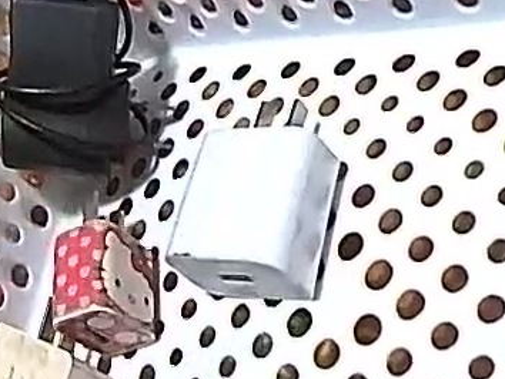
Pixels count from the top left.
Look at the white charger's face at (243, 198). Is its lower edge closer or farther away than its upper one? Closer
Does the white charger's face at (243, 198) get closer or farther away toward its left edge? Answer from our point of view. Farther away
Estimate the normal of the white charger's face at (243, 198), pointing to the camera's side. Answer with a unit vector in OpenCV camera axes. x=-0.55, y=-0.47, z=-0.69
